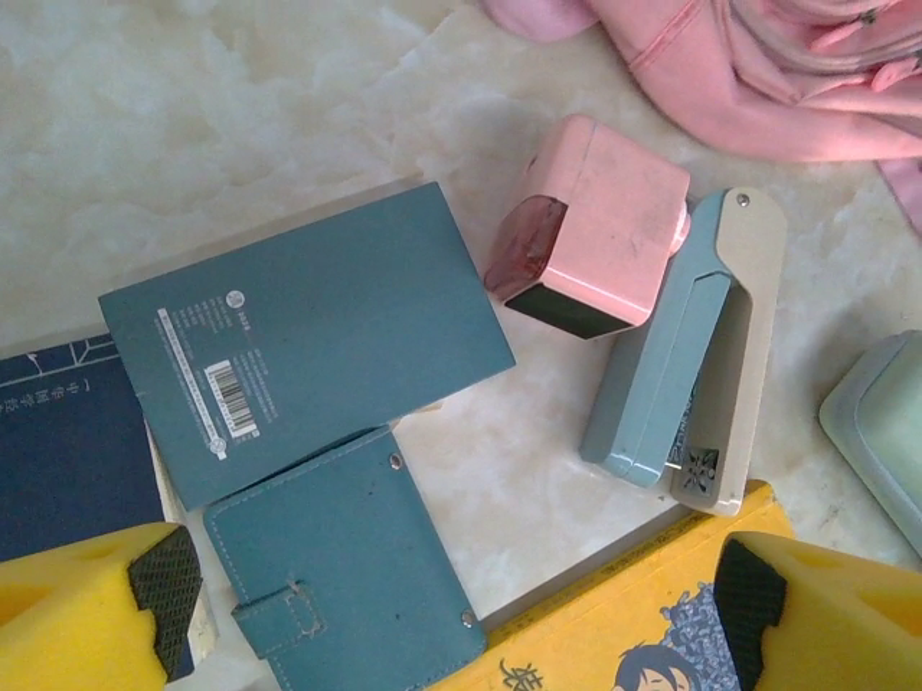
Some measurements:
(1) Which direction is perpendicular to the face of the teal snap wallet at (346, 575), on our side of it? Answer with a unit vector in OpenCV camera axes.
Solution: [0.27, -0.11, -0.96]
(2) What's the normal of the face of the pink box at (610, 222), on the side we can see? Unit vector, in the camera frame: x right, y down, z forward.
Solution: [0.24, -0.12, -0.96]
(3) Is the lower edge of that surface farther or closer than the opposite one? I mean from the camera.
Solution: Closer.
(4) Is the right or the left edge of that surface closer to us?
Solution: The left edge.
